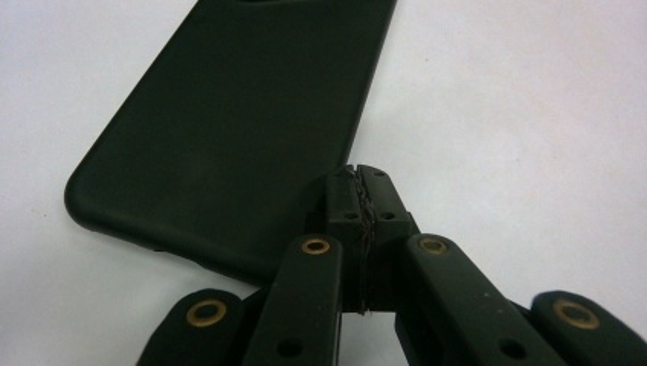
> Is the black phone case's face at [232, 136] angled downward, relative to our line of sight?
no
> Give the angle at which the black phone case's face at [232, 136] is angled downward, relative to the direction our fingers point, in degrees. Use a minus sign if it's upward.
-41
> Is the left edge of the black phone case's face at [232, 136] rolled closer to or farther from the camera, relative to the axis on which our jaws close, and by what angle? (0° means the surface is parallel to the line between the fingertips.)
6° closer
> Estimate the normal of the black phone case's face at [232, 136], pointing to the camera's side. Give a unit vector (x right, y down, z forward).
[0.10, -0.39, -0.91]
